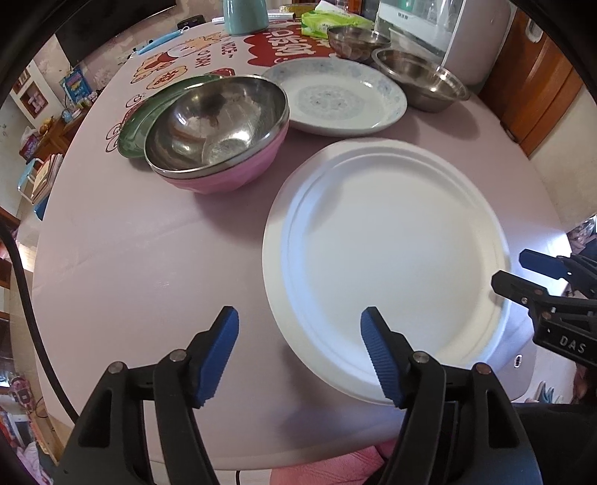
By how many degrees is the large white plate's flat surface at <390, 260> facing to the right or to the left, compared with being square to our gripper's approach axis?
2 deg left
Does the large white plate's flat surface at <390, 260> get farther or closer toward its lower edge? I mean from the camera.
Closer
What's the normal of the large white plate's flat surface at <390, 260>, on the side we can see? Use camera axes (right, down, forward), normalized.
(-0.01, -0.37, -0.93)
